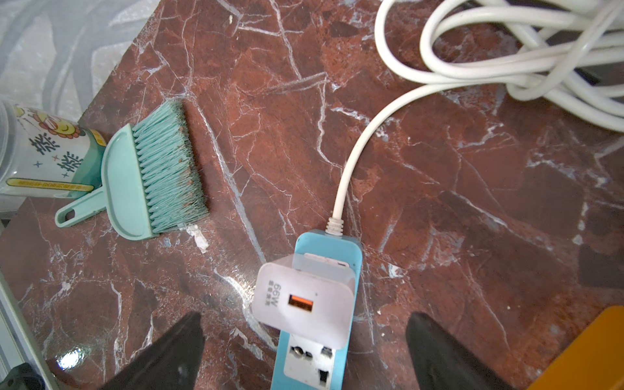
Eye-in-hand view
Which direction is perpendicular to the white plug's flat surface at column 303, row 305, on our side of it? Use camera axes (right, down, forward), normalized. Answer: [-0.20, -0.15, -0.97]
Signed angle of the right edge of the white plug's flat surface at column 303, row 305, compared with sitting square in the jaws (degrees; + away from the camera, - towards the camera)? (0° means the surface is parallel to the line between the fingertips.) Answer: -13
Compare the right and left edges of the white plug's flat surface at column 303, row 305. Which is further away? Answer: Left
